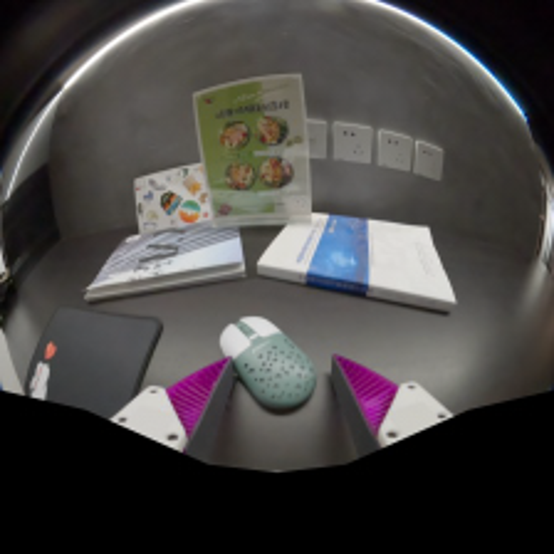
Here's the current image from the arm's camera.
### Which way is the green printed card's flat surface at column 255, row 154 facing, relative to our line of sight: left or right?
left

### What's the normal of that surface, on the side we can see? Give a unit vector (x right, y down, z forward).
x=-0.13, y=0.59, z=-0.80

